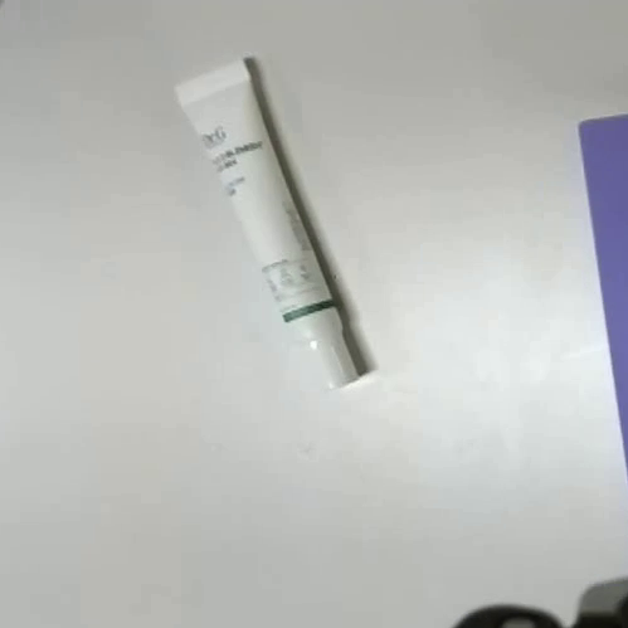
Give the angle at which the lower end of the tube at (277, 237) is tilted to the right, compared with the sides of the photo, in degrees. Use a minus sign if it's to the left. 24
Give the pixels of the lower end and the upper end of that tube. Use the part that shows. (342, 385) and (204, 70)
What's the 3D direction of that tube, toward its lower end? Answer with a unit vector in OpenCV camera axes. [0.36, 0.93, -0.06]
